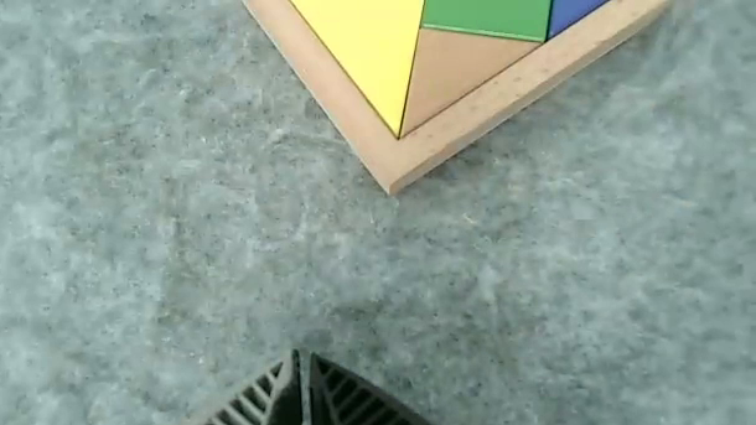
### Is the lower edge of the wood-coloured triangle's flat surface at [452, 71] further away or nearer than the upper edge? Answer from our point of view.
nearer

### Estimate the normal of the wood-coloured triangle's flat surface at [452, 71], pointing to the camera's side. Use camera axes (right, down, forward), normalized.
(-0.05, -0.36, -0.93)

